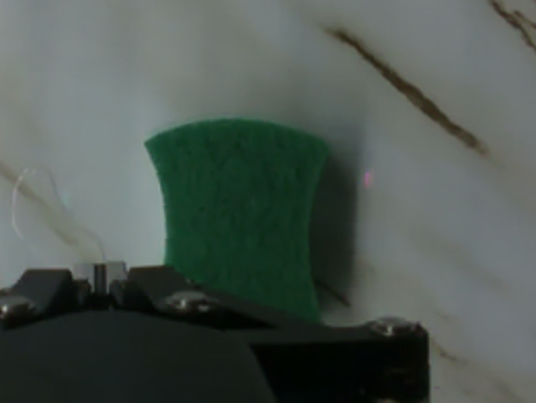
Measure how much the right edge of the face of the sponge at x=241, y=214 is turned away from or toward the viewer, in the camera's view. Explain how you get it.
Normal (right, down, forward): [0.15, 0.13, -0.98]
Result: away by 7 degrees
